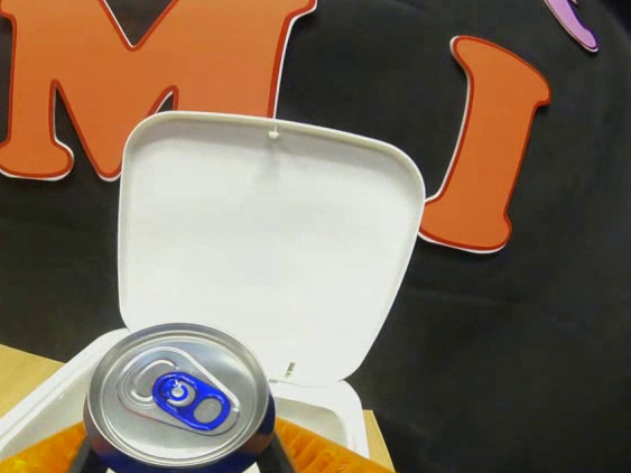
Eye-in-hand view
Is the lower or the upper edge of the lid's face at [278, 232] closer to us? Upper
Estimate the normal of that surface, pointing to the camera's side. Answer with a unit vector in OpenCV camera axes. x=0.01, y=0.27, z=-0.96
